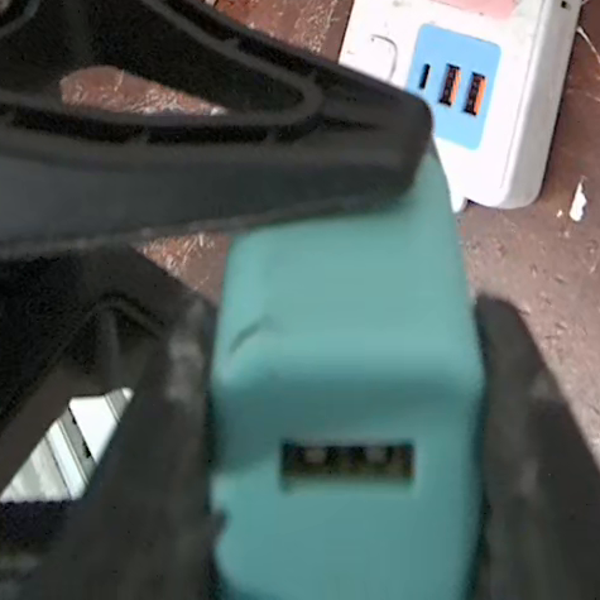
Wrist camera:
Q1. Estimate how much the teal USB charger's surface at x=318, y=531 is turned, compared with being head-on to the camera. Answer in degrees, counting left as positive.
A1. 1

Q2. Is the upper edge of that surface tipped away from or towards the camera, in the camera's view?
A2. towards

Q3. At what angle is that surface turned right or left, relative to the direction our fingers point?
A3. 0 deg

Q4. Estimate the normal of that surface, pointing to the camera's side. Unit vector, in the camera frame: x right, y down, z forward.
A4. (-0.03, 0.44, -0.90)

